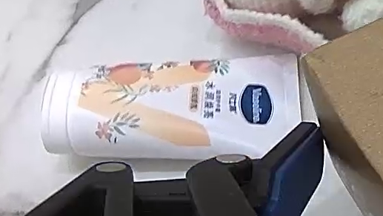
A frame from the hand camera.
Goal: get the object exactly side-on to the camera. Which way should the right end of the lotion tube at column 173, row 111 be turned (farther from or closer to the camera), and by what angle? turn it 3° farther from the camera
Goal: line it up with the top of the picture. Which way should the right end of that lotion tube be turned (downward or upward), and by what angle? turn it 4° down
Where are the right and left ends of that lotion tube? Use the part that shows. column 310, row 101 and column 38, row 118
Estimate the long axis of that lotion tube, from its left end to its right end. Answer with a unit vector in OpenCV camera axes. x=1.00, y=-0.08, z=-0.02
